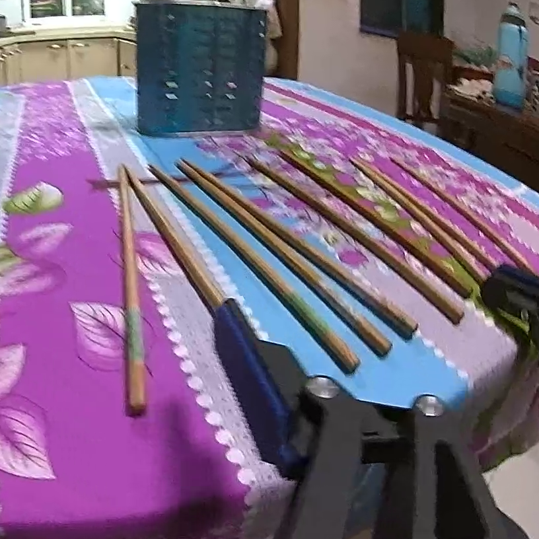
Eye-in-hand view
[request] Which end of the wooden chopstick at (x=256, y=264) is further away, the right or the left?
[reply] left
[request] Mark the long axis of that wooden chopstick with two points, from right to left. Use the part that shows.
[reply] (x=357, y=368) and (x=149, y=163)
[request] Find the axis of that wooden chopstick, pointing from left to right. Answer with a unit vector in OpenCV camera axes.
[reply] x=0.57, y=0.54, z=-0.62
